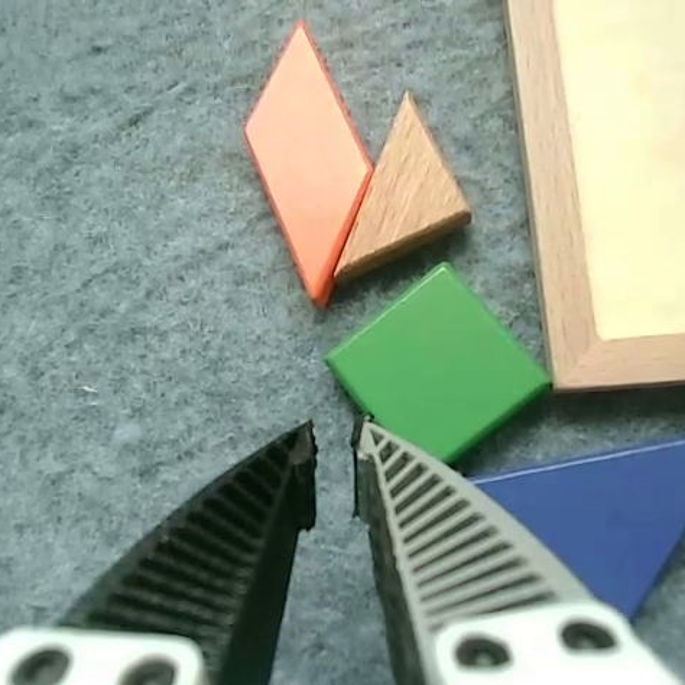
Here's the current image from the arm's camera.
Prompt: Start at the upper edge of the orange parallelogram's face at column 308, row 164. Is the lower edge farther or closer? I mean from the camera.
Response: closer

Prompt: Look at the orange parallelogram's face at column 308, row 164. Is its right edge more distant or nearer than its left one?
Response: nearer

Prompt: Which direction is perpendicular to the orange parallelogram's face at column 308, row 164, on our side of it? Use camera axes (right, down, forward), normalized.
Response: (-0.19, -0.22, -0.96)

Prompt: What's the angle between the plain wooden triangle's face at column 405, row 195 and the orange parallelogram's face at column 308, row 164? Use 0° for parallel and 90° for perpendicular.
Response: 2°

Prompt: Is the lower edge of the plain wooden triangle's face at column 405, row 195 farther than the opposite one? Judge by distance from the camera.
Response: no

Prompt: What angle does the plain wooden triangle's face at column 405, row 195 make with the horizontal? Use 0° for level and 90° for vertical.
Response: 1°

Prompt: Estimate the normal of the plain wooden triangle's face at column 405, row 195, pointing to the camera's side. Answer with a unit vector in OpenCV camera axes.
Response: (-0.19, -0.20, -0.96)

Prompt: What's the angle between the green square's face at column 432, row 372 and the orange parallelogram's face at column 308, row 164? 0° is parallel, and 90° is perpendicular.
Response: 1°

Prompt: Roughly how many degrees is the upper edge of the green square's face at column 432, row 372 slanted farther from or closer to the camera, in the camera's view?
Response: 10° farther from the camera

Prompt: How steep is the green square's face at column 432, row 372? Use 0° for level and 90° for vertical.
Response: 1°

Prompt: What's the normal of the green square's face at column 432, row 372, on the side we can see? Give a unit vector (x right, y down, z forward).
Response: (-0.18, -0.21, -0.96)

